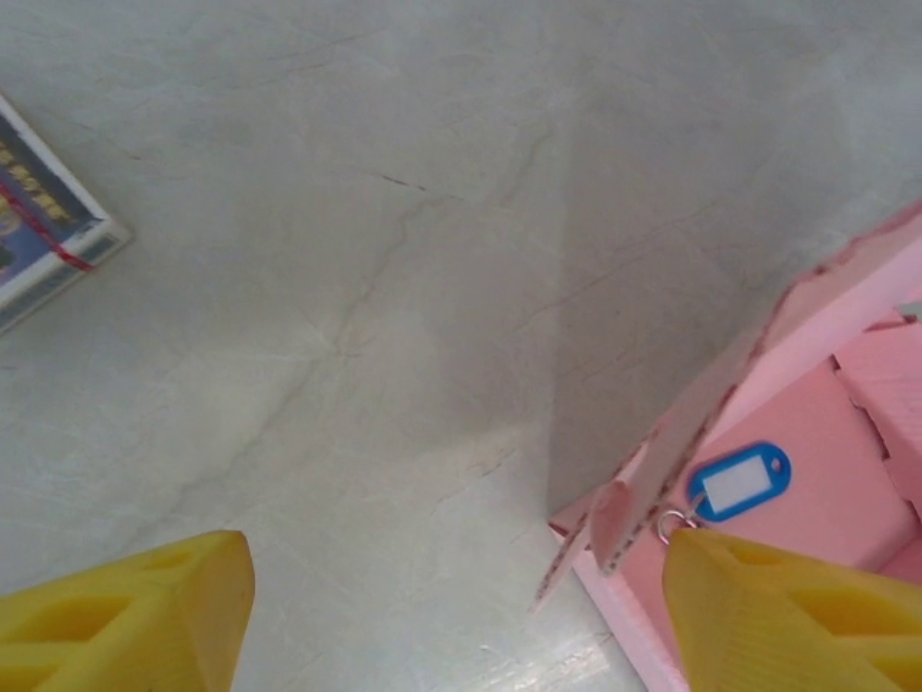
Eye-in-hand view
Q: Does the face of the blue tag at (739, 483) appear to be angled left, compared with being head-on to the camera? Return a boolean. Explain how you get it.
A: Normal (right, down, forward): [0.22, -0.13, -0.97]
Result: False
